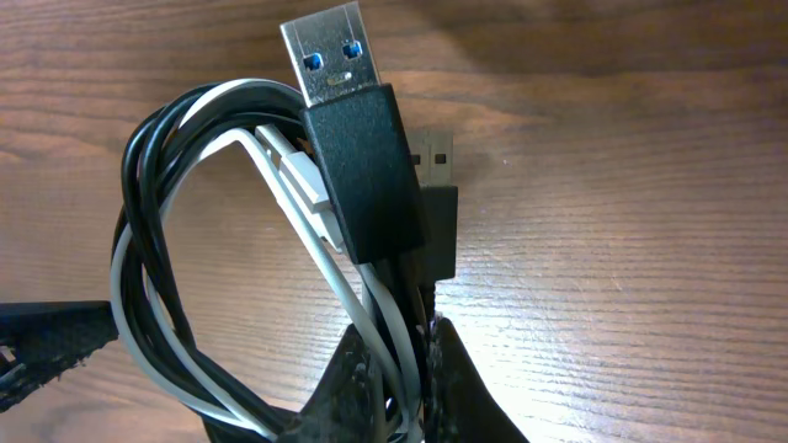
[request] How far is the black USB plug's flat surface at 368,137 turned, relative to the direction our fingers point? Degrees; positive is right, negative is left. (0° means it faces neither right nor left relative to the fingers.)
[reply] 1
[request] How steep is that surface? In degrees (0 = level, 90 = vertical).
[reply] 17 degrees
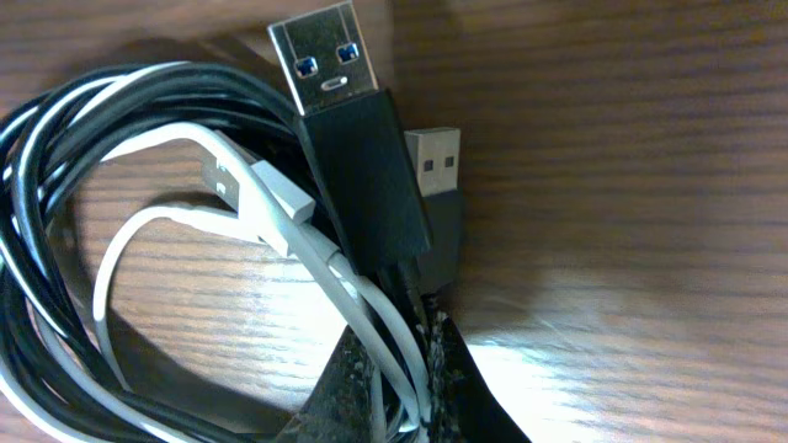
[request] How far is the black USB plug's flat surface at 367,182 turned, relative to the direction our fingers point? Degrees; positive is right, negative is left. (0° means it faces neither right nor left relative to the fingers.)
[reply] 6
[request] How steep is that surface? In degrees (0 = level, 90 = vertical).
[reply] 16 degrees
